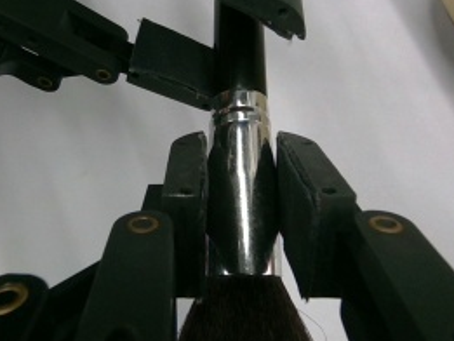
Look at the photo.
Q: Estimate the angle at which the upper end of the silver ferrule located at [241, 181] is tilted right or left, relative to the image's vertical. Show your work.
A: Ends: upper [239, 91]; lower [243, 274]
Result: left by 1 deg
